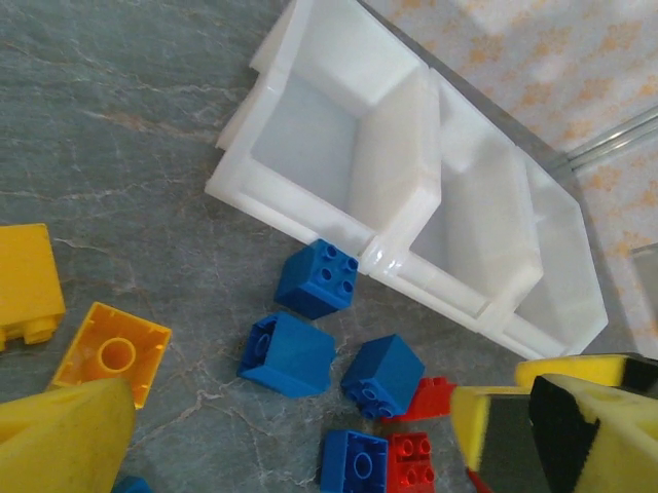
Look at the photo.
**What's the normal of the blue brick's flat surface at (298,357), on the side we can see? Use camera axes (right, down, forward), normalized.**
[0.60, -0.37, -0.71]

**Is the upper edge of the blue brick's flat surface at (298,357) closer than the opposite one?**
no

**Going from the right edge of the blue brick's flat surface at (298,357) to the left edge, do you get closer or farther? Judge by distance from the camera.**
closer

